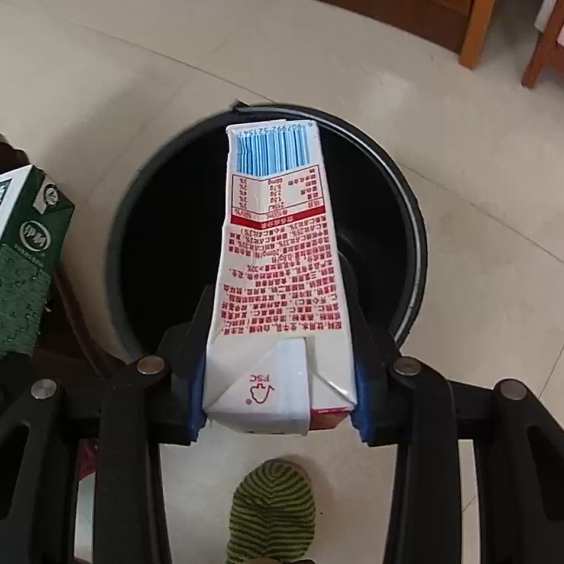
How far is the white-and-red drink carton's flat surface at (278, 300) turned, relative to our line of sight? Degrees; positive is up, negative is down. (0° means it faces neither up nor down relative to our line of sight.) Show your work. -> Normal (right, down, forward): x=-0.08, y=-0.52, z=-0.85
Result: 28
